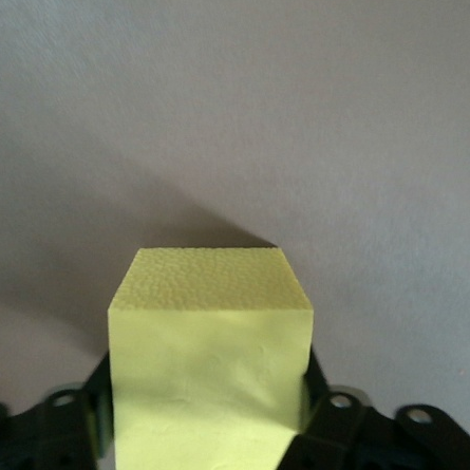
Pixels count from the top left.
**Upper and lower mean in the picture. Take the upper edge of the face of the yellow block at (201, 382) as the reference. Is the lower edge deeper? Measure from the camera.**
Yes

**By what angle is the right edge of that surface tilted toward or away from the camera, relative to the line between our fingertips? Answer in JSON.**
{"direction": "away", "degrees": 4}

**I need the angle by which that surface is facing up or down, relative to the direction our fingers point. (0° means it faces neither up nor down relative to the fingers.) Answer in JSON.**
{"direction": "down", "degrees": 7}

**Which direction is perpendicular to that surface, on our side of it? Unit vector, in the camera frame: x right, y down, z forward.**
(0.07, 0.24, -0.97)

